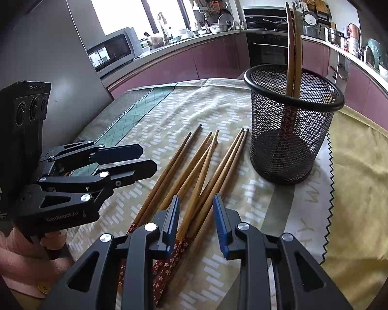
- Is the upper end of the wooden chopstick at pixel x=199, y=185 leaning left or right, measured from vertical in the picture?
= right
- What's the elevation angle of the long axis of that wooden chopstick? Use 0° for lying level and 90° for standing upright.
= 3 degrees
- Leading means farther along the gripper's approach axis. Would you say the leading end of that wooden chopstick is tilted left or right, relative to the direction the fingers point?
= right
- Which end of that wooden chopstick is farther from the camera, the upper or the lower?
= upper
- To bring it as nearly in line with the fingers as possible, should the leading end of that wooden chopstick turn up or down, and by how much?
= turn it down by 38 degrees
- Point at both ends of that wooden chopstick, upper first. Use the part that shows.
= x=218, y=129 and x=179, y=240
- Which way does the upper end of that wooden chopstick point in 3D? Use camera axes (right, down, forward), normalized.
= [0.31, -0.72, 0.62]
